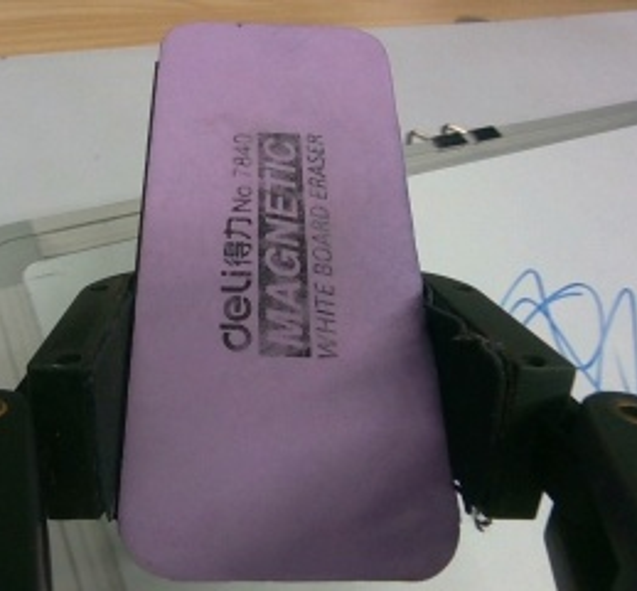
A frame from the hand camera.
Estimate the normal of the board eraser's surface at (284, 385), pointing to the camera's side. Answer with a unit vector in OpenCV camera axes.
[0.24, -0.30, -0.92]
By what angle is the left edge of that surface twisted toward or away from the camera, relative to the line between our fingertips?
4° toward.
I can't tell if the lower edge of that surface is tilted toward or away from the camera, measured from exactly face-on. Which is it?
Toward.
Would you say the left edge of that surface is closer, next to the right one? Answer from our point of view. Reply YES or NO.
YES
